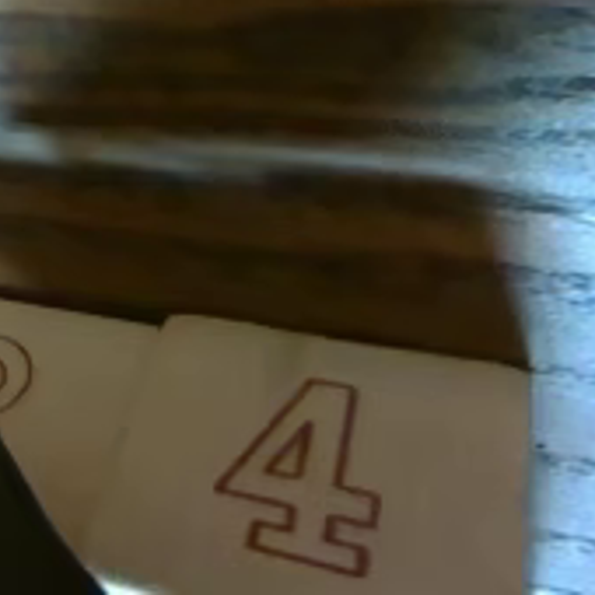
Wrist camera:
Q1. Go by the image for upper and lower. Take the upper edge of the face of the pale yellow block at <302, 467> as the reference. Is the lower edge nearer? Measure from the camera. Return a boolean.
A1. true

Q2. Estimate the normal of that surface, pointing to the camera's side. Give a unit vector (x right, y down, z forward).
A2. (0.00, -0.77, -0.64)

